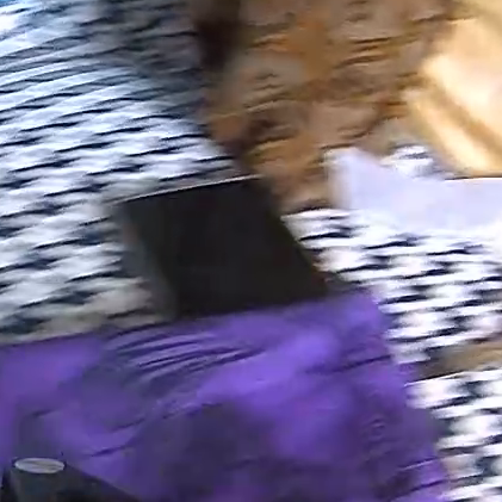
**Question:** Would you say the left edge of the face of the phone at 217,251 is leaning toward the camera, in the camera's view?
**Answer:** Yes.

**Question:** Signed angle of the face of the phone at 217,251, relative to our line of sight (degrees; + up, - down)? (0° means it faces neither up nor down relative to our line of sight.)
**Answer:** 50

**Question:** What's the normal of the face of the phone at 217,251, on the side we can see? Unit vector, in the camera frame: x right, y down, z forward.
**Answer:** (0.21, -0.75, -0.63)

